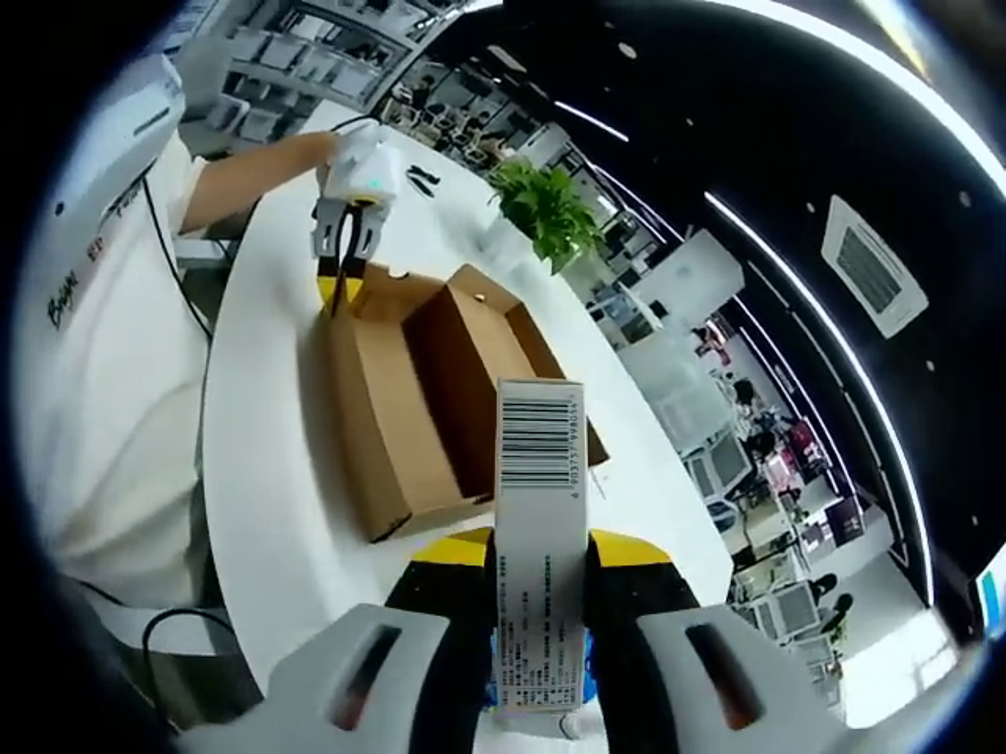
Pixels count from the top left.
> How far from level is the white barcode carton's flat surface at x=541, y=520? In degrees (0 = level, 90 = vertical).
47 degrees
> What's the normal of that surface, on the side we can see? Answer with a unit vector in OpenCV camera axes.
x=-0.01, y=-0.36, z=-0.93
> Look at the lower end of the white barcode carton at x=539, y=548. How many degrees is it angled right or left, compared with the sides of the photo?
0 degrees
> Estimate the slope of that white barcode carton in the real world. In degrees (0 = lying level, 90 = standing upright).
23 degrees
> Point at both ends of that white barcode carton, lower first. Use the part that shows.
x=538, y=711 and x=539, y=380
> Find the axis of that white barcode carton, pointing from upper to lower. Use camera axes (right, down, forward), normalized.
x=-0.03, y=0.94, z=-0.35
